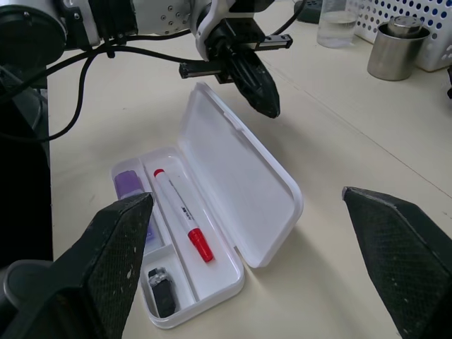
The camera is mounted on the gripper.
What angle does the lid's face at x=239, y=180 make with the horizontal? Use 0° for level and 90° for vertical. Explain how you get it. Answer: Normal (right, down, forward): x=-0.85, y=0.10, z=-0.51
Up: x=-0.04, y=-0.69, z=-0.72
Result: 70 degrees
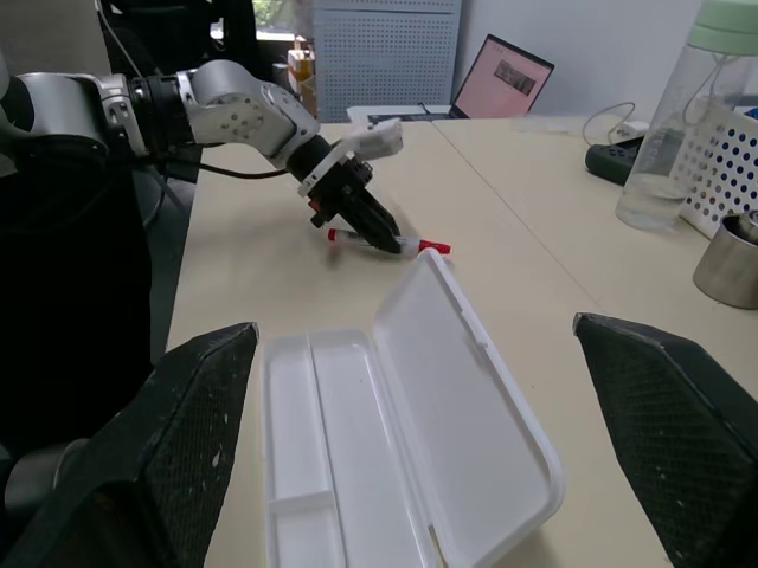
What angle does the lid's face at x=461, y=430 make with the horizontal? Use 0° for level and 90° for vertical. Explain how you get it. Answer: Normal (right, down, forward): x=-0.89, y=-0.18, z=-0.42
Up: x=0.09, y=-0.79, z=-0.61
Result: 72 degrees
